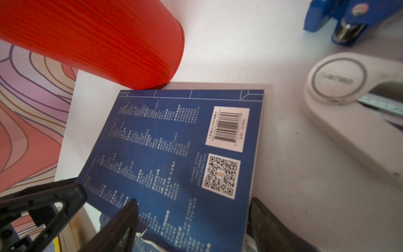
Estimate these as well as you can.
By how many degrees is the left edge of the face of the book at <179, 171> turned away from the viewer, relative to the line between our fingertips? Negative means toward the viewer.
25
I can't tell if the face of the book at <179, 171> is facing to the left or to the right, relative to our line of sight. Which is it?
left
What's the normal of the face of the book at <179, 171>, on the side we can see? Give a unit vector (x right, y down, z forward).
x=-0.38, y=-0.33, z=-0.87
